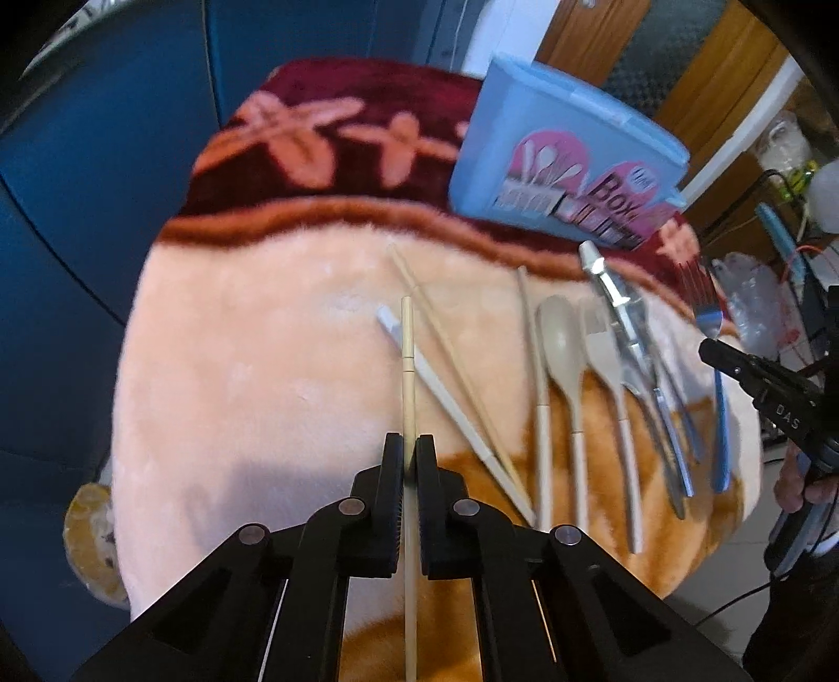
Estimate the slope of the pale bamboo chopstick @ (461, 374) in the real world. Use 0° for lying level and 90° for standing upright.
1 degree
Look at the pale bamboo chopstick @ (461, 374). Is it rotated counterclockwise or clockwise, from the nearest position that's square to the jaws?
Counterclockwise
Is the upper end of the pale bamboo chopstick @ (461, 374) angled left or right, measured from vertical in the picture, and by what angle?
Left by 28 degrees
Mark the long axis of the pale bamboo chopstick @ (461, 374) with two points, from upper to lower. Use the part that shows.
(390, 245) and (527, 505)
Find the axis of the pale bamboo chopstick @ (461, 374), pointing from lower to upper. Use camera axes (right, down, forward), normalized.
[-0.44, -0.86, 0.26]
